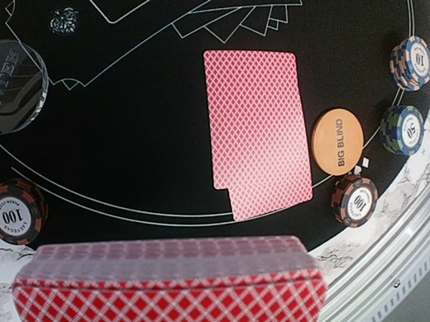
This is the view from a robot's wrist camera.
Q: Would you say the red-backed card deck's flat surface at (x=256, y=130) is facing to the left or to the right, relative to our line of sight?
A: To the right.
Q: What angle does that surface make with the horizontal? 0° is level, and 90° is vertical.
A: 1°.
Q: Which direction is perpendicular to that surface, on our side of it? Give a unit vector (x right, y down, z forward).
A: [0.24, 0.16, -0.96]
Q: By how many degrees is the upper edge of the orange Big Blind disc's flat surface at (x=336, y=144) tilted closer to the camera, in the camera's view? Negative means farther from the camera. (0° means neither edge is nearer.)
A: 7
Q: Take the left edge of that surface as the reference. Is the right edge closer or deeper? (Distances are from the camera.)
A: Deeper.
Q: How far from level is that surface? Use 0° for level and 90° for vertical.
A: 2°.
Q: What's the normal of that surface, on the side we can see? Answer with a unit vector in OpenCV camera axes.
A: [0.22, 0.15, -0.97]
